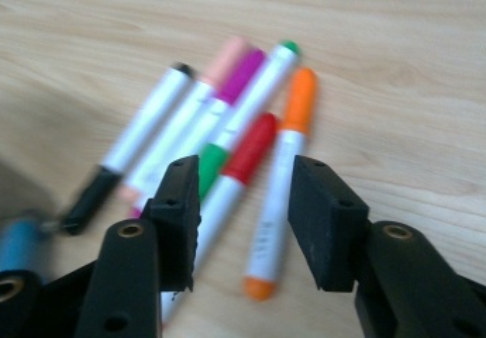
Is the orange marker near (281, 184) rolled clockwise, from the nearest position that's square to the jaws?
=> Yep
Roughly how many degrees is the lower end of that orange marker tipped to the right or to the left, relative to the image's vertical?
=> 12° to the left
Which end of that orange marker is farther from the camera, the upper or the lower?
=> The upper end
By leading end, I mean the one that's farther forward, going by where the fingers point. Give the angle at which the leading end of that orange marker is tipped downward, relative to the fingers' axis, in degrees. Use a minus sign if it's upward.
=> -53
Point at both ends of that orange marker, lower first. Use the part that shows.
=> (255, 299) and (306, 68)
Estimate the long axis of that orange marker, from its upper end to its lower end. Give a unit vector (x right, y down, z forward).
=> [-0.24, 0.91, -0.34]
